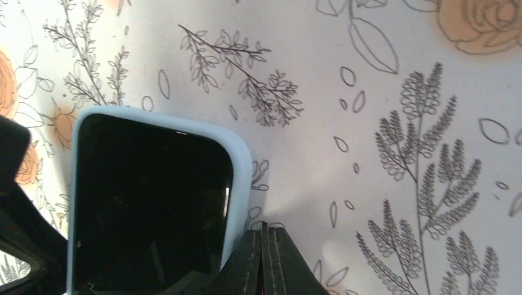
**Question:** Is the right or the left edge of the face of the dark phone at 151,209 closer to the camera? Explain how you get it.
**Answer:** Normal (right, down, forward): (-0.26, 0.14, -0.95)
Result: The right edge

